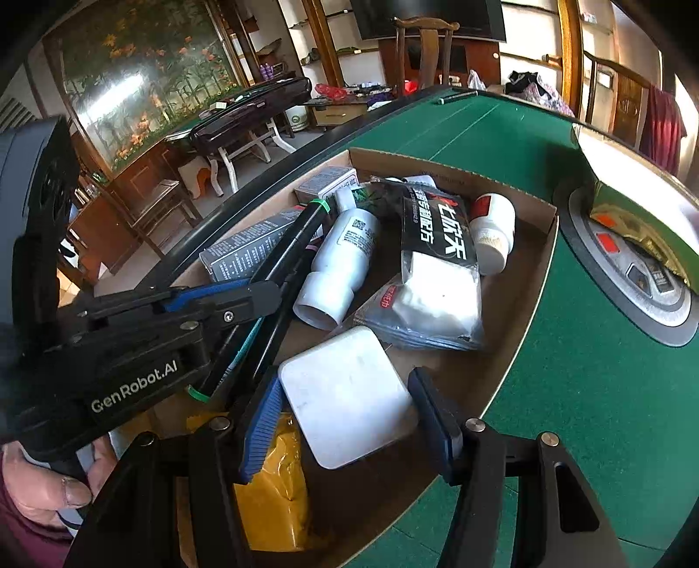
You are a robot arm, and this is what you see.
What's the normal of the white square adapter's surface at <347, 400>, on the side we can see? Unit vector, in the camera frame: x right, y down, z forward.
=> (0.03, -0.58, -0.81)
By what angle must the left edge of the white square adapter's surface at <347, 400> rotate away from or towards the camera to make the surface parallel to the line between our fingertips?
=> 0 degrees
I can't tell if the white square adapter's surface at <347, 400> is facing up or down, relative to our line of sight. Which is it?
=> Up
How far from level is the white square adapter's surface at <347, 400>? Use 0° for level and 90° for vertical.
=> 13 degrees
